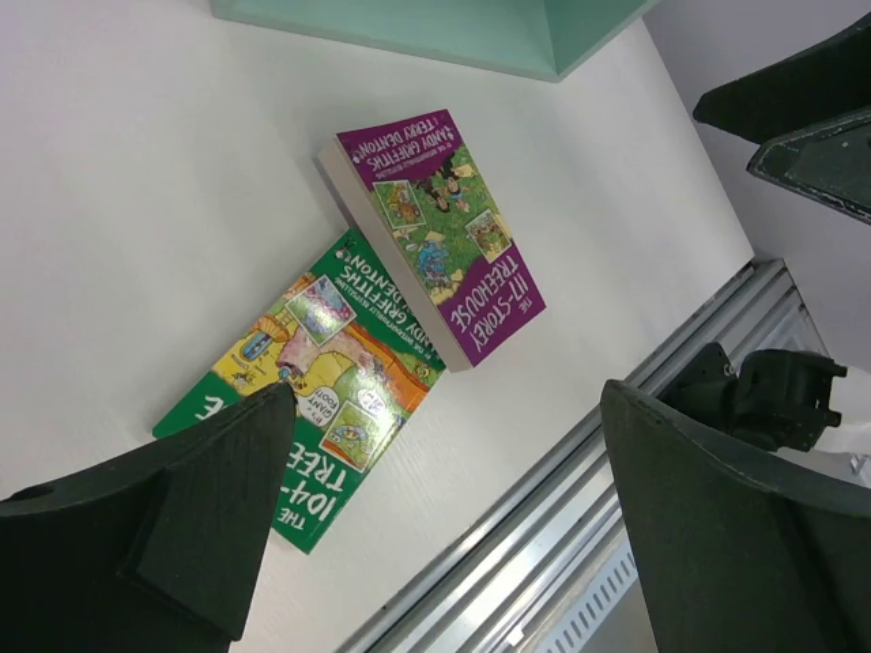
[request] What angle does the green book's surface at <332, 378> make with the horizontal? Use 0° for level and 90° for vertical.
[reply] 0 deg.
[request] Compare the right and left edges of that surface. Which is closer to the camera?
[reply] The left edge.
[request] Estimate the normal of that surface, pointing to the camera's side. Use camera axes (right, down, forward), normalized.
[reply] (0.48, -0.15, -0.87)
